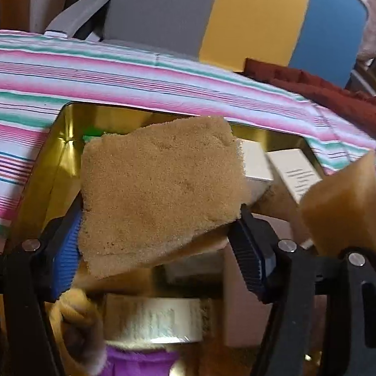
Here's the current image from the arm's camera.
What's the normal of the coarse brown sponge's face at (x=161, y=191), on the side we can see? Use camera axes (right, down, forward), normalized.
x=0.11, y=-0.49, z=-0.86
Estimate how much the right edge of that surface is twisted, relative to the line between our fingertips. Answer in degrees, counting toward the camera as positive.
0
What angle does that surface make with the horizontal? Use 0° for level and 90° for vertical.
12°
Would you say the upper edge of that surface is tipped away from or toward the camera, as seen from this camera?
away
